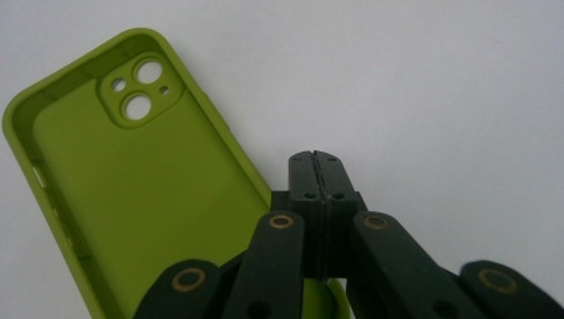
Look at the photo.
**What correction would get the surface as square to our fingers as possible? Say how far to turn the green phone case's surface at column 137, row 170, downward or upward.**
Turn it downward by 31°.

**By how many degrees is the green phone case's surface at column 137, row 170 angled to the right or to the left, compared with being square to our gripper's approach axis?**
To the left by 3°.

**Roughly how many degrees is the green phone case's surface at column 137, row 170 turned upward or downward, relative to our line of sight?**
Upward by 13°.

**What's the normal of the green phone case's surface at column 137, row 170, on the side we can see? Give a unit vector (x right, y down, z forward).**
[-0.05, -0.23, -0.97]

